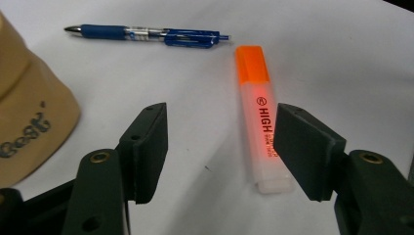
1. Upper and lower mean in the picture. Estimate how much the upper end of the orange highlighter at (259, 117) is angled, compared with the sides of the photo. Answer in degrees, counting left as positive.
8
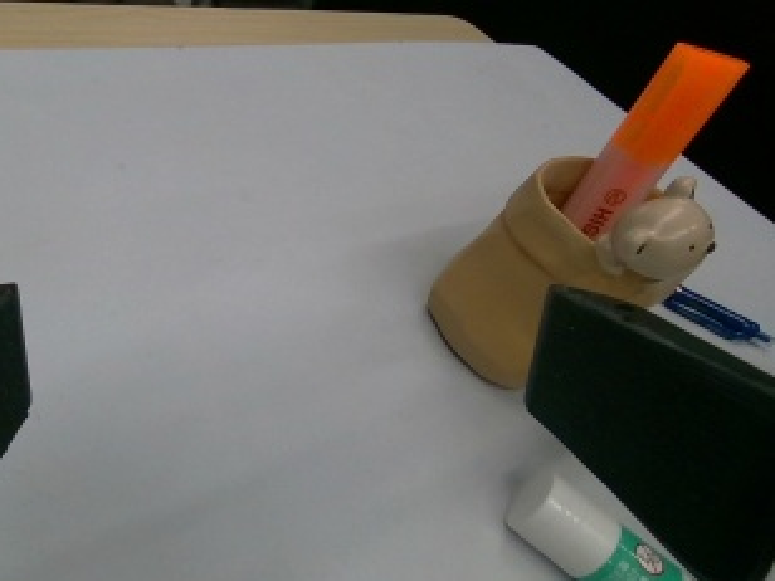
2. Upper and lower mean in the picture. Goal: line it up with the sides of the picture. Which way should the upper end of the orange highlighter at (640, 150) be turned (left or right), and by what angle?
Turn it left by 39 degrees.
